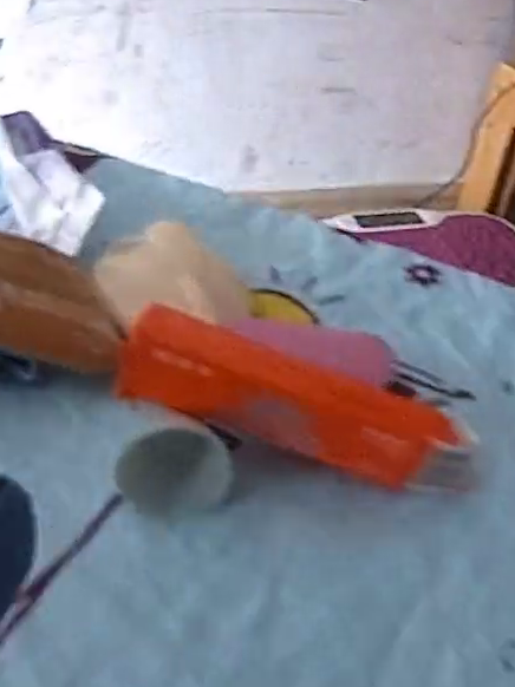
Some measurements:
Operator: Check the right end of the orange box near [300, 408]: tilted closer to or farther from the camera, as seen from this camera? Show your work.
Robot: Ends: right [475, 470]; left [126, 342]
Axis, left to right (right, down, forward): (0.93, 0.36, 0.11)
Result: Farther.
